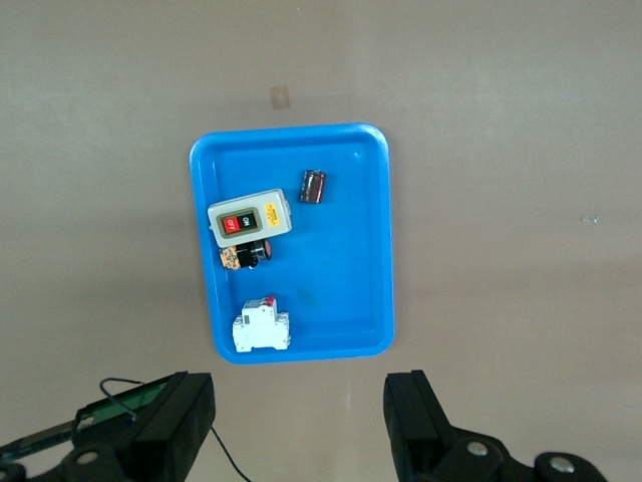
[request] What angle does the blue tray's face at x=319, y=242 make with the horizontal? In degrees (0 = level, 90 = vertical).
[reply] 0 degrees.
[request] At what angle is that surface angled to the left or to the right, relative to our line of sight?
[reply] 0 degrees.
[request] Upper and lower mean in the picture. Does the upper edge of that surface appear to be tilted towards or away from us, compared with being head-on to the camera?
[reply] Towards.
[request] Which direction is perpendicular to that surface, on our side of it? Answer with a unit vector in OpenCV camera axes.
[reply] x=0.00, y=0.21, z=-0.98
